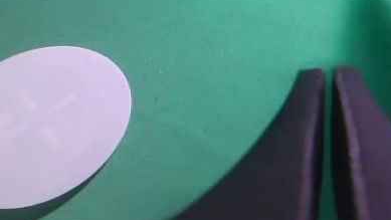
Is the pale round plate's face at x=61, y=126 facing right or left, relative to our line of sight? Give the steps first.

Normal (right, down, forward): x=-0.14, y=-0.48, z=-0.87
Result: left

